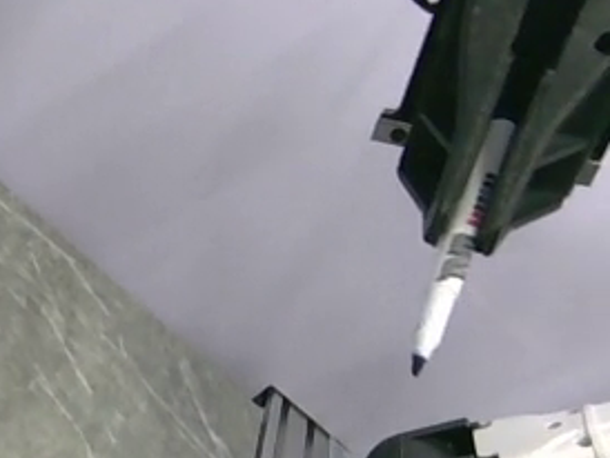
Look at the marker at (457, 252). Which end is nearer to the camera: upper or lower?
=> the lower end
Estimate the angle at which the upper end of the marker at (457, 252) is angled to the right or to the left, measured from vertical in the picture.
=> 18° to the right
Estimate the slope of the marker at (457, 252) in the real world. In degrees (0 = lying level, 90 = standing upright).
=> 29°
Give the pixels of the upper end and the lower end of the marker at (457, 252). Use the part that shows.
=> (500, 120) and (416, 375)
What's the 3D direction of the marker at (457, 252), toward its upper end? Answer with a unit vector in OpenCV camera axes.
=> (0.26, -0.65, 0.72)
